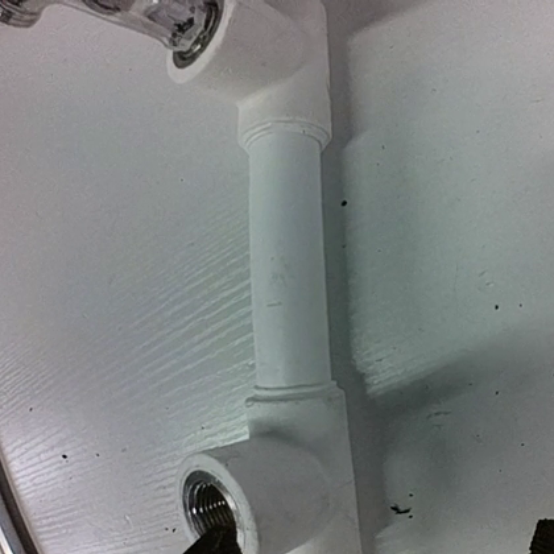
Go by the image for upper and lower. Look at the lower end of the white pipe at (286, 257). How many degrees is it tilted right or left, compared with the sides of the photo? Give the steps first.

Ends: lower (295, 387); upper (282, 126)
Result: 3° right.

